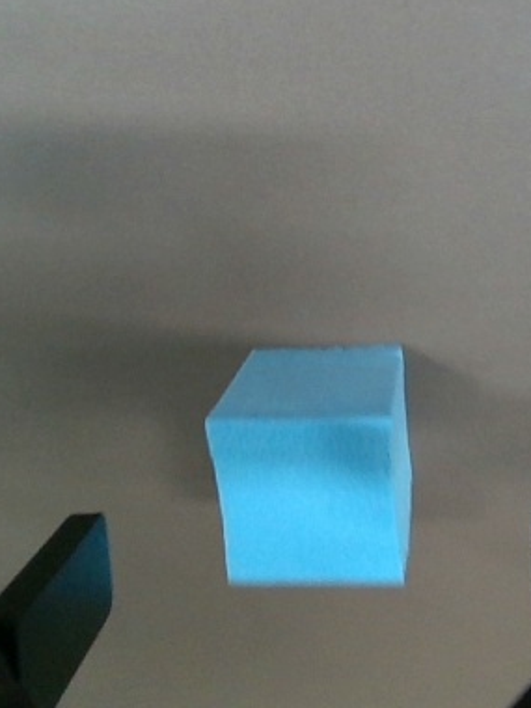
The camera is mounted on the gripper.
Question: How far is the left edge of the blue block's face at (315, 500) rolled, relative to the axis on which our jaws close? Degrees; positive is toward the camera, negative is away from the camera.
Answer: -5

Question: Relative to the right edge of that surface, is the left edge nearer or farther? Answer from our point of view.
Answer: Farther.

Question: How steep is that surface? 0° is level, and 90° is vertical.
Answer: 2 degrees.

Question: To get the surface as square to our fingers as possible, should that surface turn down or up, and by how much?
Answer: Turn it up by 5 degrees.

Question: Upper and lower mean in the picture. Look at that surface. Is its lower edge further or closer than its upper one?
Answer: Further.

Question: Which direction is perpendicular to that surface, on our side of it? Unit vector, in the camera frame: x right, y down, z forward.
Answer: x=-0.22, y=0.32, z=-0.92

